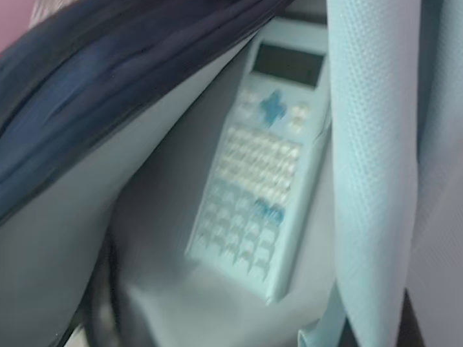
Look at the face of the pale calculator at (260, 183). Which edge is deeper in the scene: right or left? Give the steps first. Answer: Normal (right, down, forward): (-0.66, -0.04, -0.75)
Result: Left
